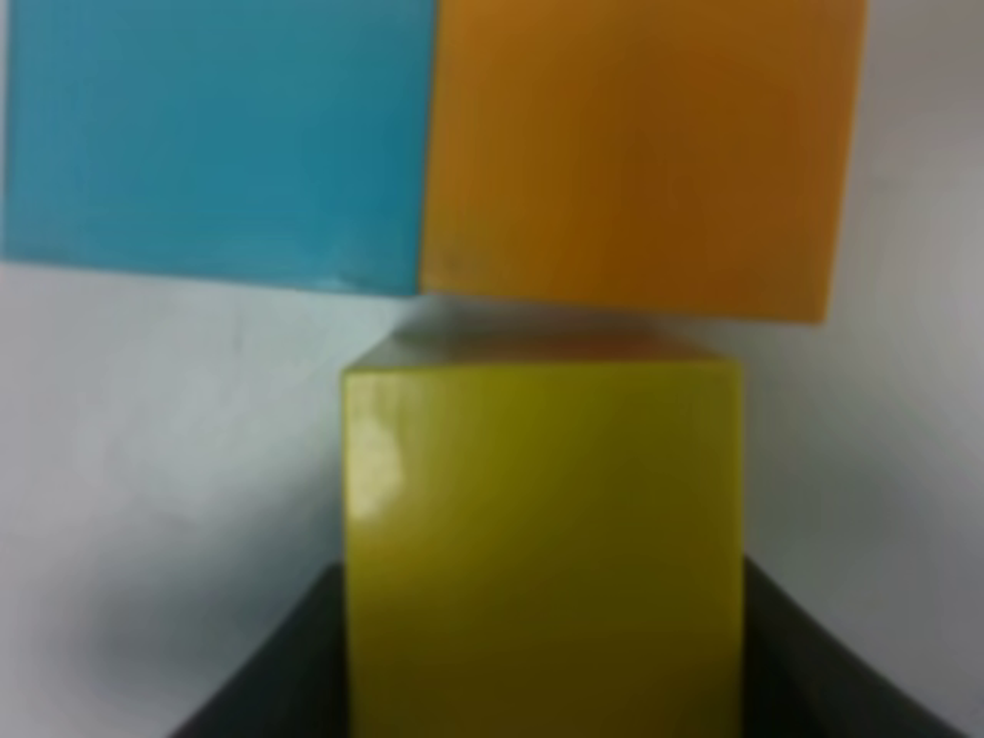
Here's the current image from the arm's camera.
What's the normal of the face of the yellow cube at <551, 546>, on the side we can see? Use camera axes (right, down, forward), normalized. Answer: x=0.02, y=0.14, z=-0.99
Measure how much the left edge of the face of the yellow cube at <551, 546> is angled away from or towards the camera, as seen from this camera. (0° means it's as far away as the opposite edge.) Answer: Towards the camera by 5 degrees.
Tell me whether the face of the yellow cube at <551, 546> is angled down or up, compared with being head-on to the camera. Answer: Down.
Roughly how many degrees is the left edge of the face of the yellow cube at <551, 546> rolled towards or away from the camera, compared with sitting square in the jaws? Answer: Towards the camera by 1 degree.
